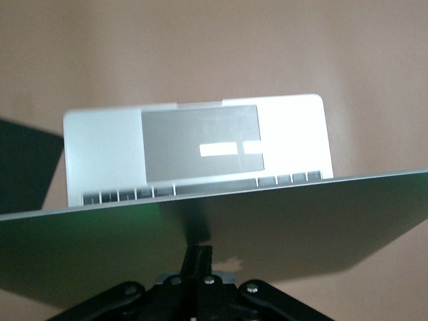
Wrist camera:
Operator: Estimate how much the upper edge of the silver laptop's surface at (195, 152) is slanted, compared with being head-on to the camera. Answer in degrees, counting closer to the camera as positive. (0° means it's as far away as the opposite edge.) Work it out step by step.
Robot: Normal (right, down, forward): x=0.10, y=-0.12, z=-0.99
Result: -9
